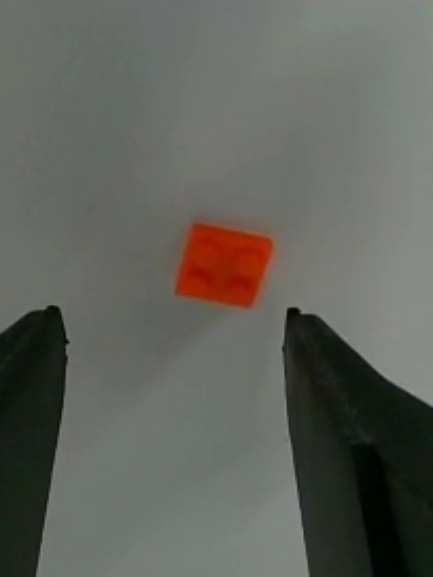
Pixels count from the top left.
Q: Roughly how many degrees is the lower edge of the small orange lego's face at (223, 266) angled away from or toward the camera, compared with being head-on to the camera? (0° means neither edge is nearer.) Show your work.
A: Normal (right, down, forward): (-0.03, 0.59, -0.81)
Result: 35° away from the camera
